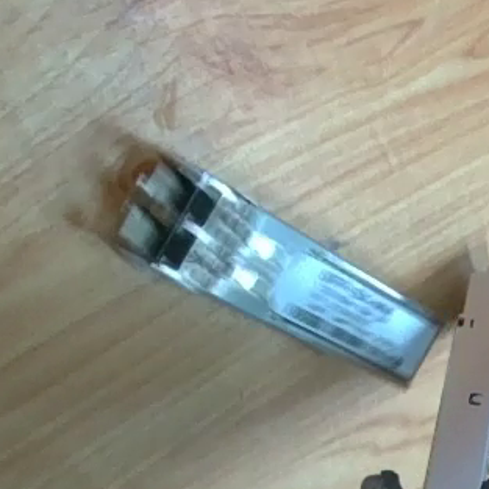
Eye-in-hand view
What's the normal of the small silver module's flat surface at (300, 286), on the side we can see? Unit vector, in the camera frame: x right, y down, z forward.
(0.53, 0.35, -0.77)
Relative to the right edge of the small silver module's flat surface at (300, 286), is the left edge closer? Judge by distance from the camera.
yes
